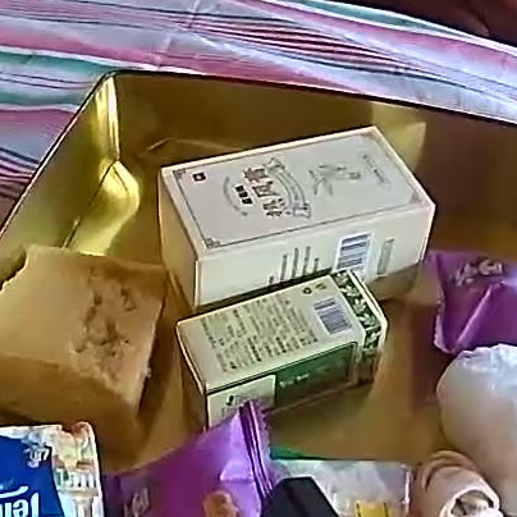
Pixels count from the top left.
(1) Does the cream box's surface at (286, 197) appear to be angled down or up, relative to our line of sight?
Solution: up
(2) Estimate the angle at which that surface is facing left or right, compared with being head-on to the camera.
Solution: right by 8°
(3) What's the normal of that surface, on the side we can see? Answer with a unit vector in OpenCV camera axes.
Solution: (0.08, -0.65, -0.76)
